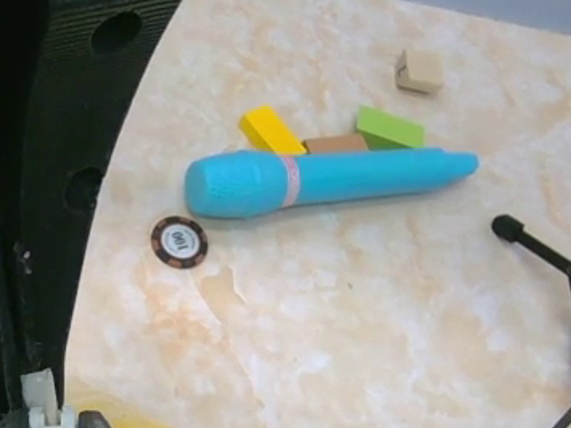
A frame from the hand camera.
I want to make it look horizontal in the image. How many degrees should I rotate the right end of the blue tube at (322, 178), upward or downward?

turn it down by 5°

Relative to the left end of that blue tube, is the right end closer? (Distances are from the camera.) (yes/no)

no

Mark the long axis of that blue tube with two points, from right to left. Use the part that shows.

(478, 165) and (185, 191)

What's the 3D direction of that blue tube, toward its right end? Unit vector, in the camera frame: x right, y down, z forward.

x=0.81, y=-0.07, z=0.58

